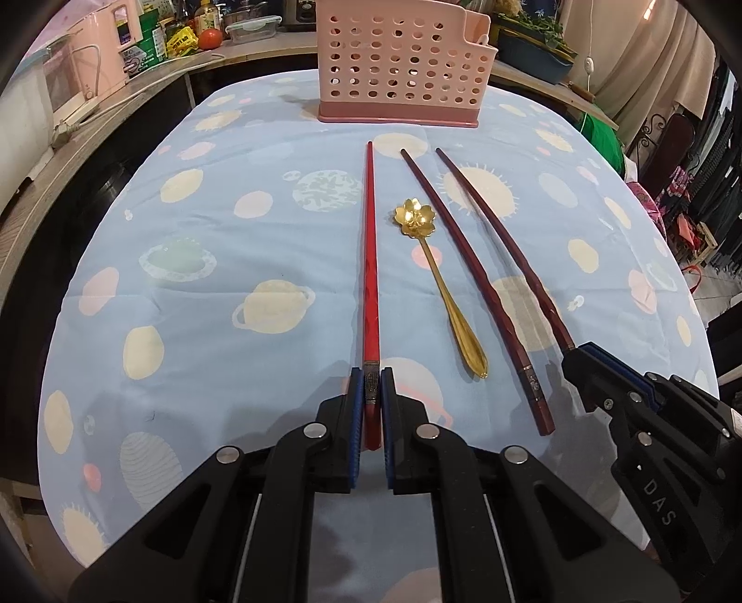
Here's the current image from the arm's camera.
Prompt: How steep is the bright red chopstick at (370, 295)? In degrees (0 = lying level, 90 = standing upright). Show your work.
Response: Ends: upper (369, 141); lower (372, 449)
Axis, lower to upper (right, down, forward): (-0.01, -0.85, 0.52)
Up: (0.05, -0.48, -0.87)
Result: 2 deg

